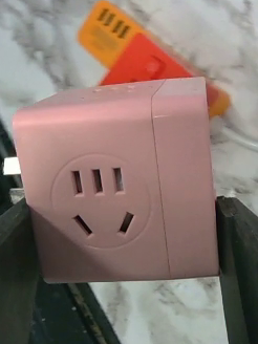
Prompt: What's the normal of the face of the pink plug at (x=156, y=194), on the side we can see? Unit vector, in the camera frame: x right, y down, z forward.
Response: [-0.18, 0.32, -0.93]

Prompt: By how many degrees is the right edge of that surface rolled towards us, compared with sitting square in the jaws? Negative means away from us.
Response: 6

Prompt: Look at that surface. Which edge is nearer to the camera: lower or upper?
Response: the upper edge

